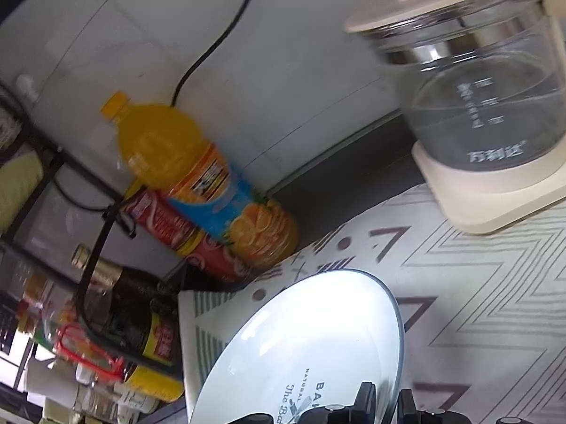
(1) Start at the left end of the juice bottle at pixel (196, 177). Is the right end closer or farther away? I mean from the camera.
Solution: Farther away.
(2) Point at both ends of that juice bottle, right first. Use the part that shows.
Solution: (286, 259) and (111, 96)
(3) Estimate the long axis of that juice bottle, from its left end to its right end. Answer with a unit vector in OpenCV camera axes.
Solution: (0.65, 0.65, 0.40)
